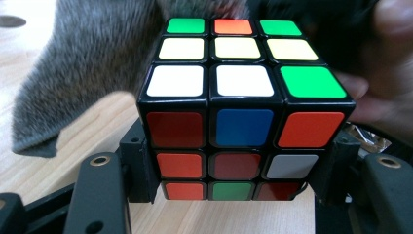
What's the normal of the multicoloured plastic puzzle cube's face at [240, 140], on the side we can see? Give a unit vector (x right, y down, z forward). (-0.02, 0.67, -0.74)
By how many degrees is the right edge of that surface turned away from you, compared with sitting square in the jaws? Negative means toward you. -1
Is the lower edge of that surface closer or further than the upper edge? Further.
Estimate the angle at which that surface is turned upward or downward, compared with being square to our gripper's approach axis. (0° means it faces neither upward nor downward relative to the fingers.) Downward by 25°.
